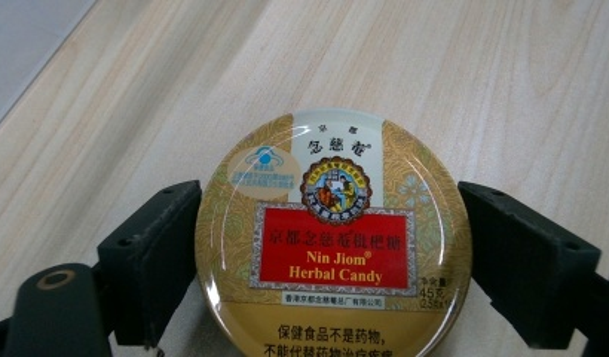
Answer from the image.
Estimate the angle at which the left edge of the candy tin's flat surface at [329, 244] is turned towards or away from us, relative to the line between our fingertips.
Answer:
0°.
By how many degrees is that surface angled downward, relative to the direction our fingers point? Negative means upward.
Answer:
-32
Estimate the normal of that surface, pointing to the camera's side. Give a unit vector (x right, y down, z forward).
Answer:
x=0.02, y=-0.26, z=-0.97
